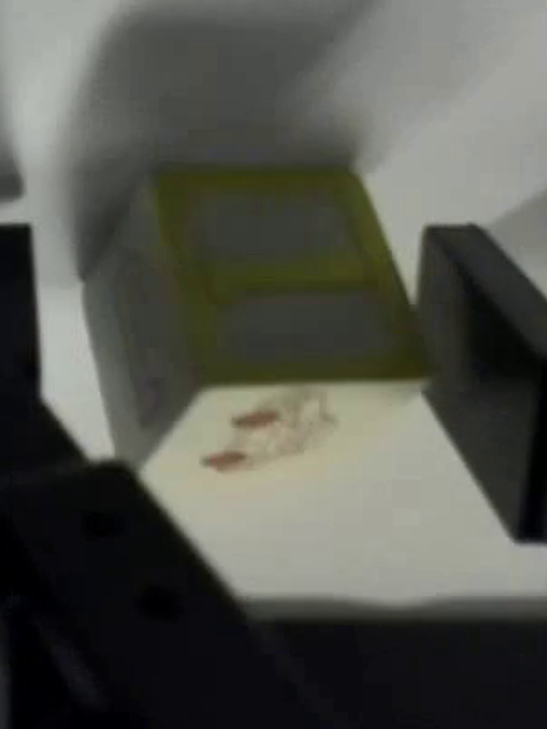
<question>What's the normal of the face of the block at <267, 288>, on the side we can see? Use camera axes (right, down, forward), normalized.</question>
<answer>[0.32, -0.52, -0.79]</answer>
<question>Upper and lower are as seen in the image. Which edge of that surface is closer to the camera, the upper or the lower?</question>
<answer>The lower edge.</answer>
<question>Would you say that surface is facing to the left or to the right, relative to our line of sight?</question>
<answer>To the right.</answer>
